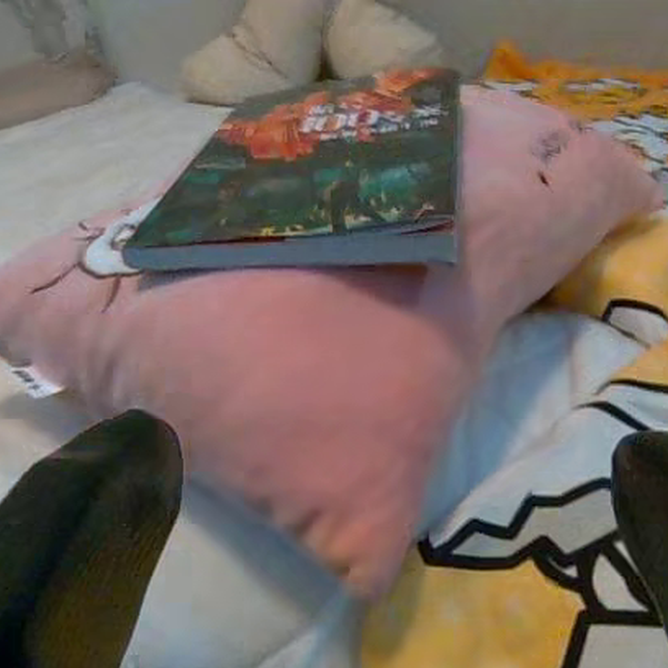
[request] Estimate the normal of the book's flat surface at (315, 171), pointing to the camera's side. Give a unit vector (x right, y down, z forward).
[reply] [-0.18, -0.80, -0.58]
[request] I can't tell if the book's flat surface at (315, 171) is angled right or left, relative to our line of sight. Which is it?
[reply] left
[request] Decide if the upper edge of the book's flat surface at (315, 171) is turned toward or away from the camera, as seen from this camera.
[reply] away
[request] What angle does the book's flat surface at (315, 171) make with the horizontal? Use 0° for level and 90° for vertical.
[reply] 6°
